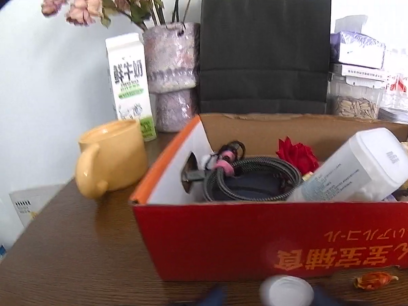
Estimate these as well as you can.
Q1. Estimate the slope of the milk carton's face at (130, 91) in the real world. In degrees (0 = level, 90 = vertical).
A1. 89°

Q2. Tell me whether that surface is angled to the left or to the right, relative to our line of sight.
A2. right

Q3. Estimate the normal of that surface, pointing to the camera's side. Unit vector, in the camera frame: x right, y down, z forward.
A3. [0.46, 0.25, -0.85]

